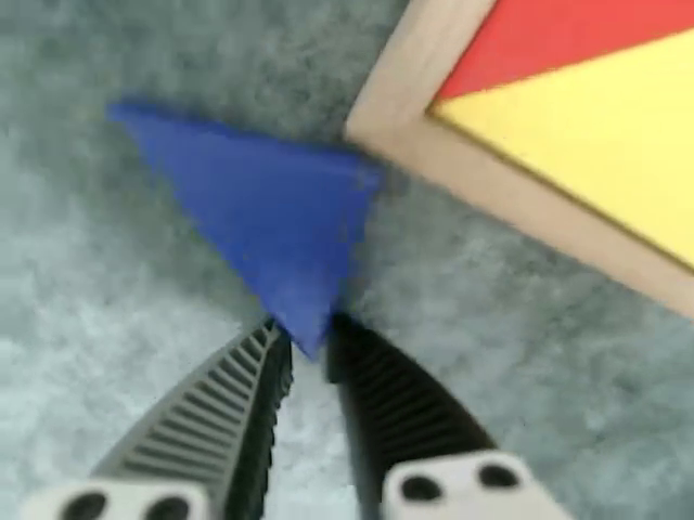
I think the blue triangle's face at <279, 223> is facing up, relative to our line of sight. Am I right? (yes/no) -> no
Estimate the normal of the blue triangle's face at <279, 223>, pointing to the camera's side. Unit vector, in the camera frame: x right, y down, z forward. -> [0.07, 0.42, -0.91]
